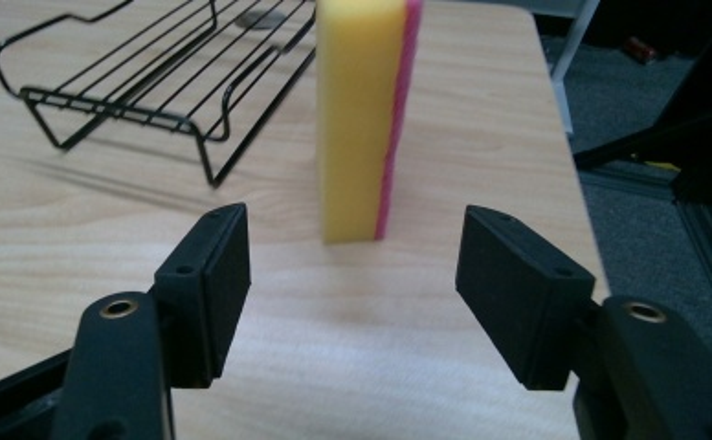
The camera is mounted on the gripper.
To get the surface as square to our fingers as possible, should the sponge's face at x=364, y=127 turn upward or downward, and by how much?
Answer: Turn it 29 degrees up
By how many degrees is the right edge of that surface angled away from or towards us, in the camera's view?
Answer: 6 degrees away
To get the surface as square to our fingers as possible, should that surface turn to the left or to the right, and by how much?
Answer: Turn it 1 degree left
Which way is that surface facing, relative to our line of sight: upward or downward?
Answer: Down
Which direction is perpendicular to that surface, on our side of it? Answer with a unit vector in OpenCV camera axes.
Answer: (0.07, 0.73, -0.68)
